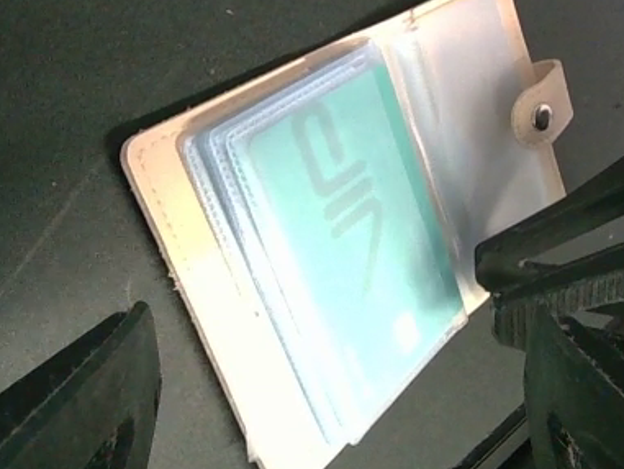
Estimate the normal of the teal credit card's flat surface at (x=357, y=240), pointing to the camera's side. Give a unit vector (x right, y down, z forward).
(0.62, 0.12, -0.77)
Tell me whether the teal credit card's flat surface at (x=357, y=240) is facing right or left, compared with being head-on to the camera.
right
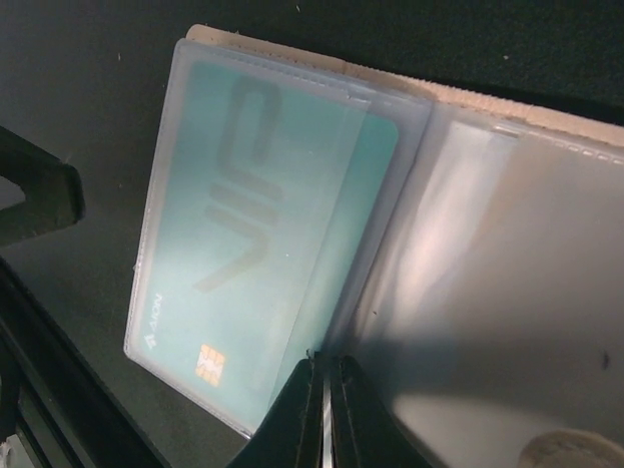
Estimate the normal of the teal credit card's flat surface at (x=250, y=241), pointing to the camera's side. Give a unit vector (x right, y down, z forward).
(-0.55, 0.06, -0.83)
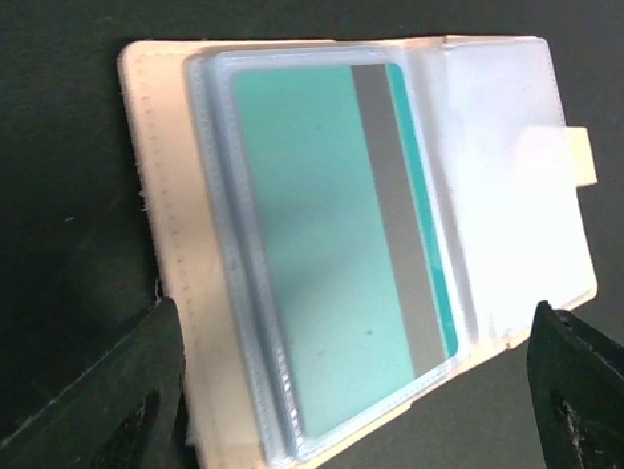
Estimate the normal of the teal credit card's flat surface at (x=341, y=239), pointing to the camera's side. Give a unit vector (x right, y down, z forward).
(0.53, -0.01, -0.85)
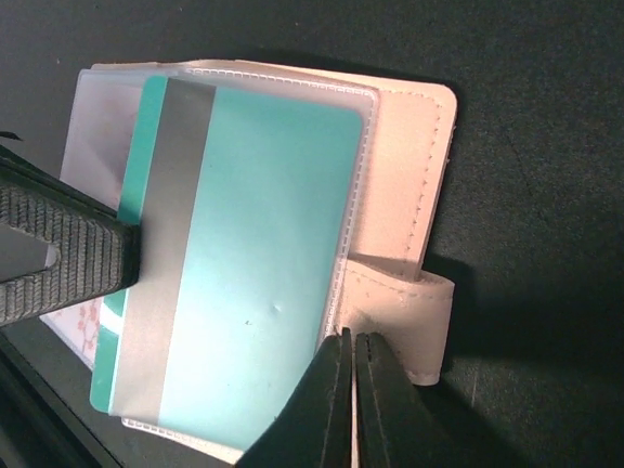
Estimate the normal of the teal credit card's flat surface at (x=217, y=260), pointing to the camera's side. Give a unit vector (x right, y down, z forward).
(-0.25, 0.07, -0.96)
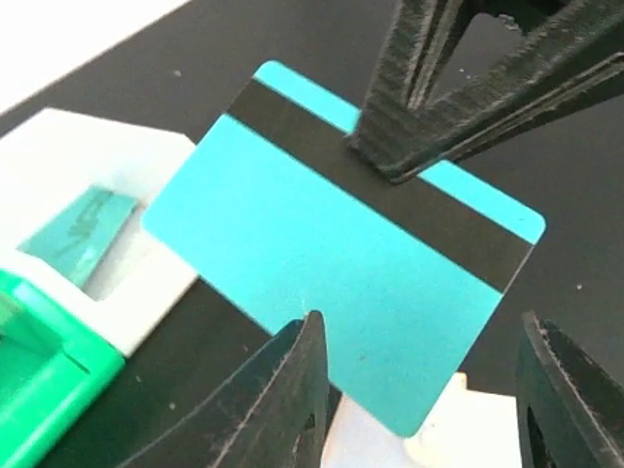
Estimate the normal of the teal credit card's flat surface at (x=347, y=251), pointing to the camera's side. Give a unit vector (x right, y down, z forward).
(-0.36, -0.22, -0.91)
